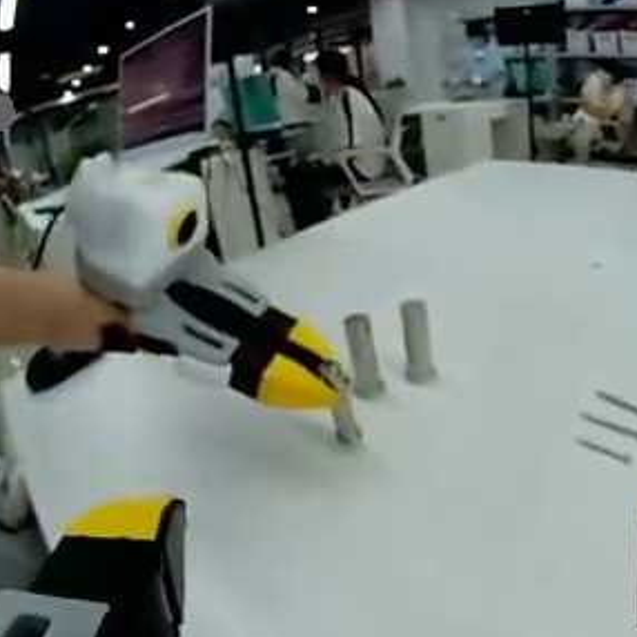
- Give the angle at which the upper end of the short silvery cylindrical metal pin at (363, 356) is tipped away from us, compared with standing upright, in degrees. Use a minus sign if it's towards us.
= -1
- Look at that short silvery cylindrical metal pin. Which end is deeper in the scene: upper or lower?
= lower
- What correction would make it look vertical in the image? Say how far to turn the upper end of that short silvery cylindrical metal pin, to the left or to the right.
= turn it right by 9 degrees
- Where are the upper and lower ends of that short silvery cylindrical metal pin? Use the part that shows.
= (356, 314) and (370, 398)
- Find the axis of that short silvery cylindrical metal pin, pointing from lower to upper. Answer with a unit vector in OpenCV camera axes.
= x=-0.17, y=-0.88, z=-0.45
